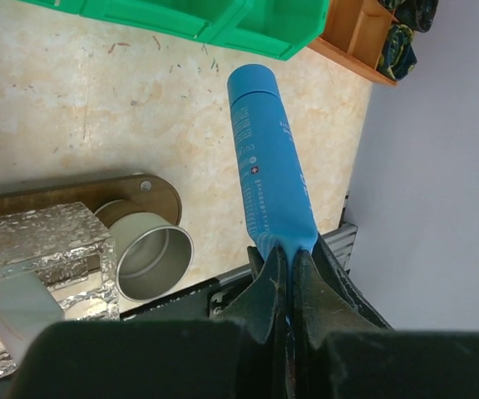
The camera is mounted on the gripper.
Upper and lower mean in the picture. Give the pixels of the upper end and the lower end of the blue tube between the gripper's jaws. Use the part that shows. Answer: (244, 65) and (299, 277)
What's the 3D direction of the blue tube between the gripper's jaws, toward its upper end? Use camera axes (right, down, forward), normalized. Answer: (-0.16, -0.84, 0.52)
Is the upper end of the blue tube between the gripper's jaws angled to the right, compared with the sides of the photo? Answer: no
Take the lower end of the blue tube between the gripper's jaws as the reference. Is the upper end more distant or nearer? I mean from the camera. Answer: more distant
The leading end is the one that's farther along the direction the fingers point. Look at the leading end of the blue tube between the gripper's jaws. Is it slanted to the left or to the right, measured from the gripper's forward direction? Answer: left
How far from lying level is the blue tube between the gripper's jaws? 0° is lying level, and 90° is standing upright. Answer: 51 degrees
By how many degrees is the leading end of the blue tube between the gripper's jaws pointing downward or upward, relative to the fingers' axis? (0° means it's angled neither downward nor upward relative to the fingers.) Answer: up by 10 degrees
